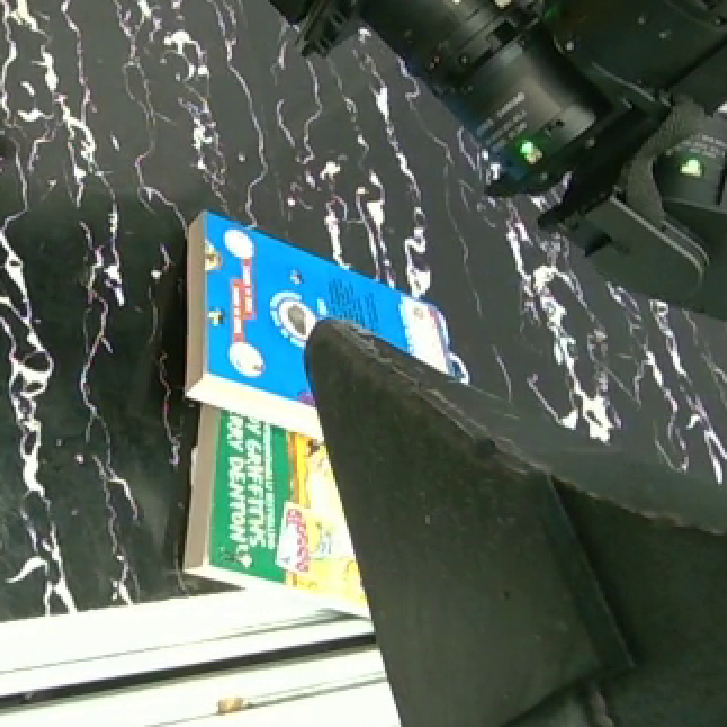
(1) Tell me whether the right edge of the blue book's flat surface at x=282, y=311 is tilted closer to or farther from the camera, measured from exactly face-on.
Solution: farther
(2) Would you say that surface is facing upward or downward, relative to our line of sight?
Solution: up
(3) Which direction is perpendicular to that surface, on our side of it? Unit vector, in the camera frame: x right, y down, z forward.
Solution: [0.63, -0.49, -0.60]
